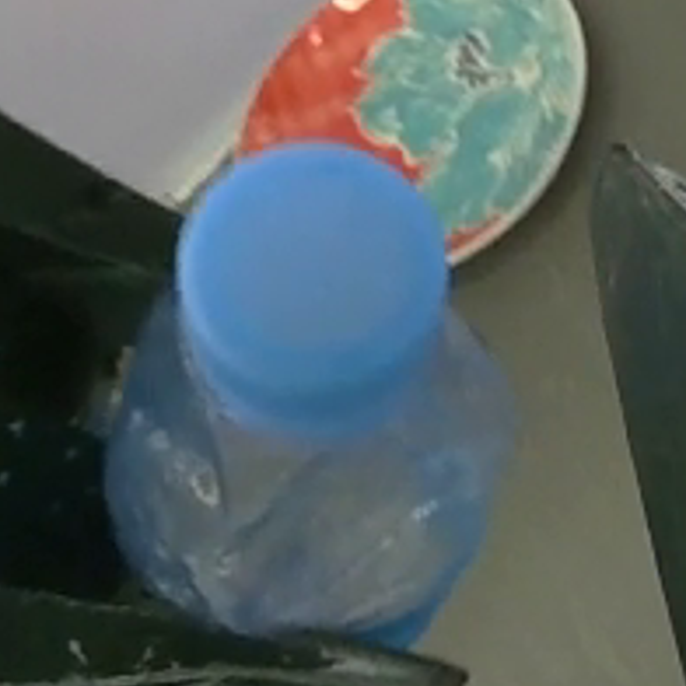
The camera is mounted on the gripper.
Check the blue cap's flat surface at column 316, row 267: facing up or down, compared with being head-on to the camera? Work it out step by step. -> Normal (right, down, forward): [0.11, -0.30, -0.95]
Result: up
